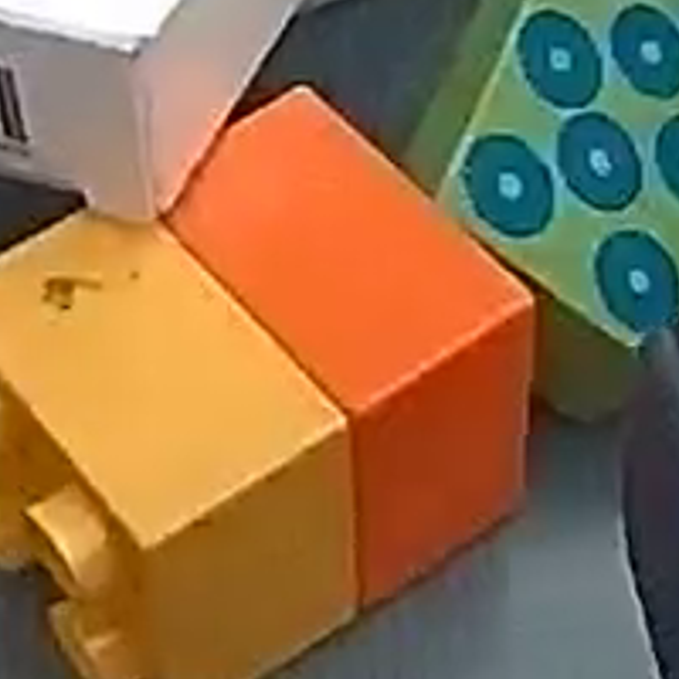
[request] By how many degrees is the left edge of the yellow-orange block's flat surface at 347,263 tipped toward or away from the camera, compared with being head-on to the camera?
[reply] Away from the camera by 1 deg
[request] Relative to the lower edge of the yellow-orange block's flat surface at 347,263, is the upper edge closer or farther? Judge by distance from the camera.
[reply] Farther
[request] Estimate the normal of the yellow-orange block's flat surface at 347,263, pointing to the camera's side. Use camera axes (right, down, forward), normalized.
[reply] (-0.02, -0.54, -0.84)
